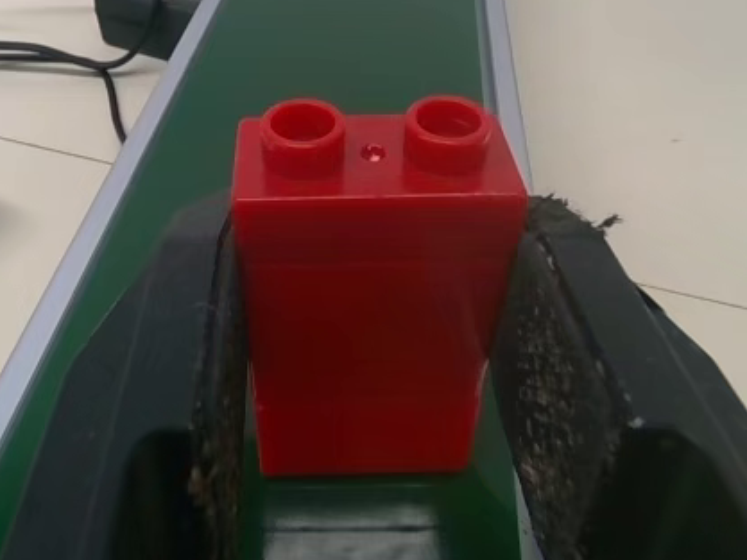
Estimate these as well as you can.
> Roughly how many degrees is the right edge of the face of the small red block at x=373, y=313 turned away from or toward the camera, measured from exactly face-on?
away by 6°
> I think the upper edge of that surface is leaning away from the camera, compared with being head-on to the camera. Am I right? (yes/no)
no
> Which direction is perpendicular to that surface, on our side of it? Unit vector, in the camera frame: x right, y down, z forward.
(0.07, 0.70, -0.71)
